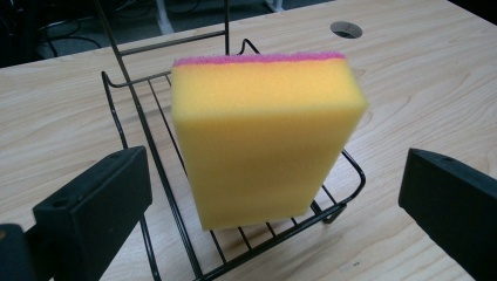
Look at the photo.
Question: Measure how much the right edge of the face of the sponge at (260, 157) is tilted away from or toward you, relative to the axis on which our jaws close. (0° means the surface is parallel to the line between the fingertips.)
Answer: 10 deg away.

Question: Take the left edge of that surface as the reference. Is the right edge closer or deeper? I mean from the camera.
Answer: Deeper.

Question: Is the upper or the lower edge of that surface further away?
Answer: Lower.

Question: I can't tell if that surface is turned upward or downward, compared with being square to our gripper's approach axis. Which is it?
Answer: Down.

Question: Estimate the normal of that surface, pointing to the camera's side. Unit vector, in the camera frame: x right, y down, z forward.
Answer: (0.17, 0.78, -0.60)

